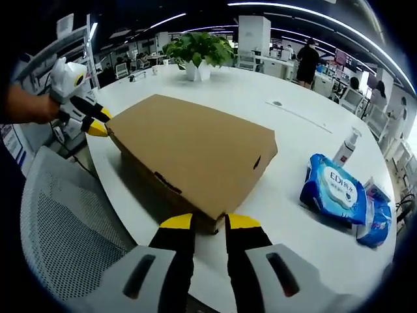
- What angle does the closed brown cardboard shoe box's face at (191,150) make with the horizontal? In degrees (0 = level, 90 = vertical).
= 2 deg.
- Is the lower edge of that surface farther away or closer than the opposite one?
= Closer.
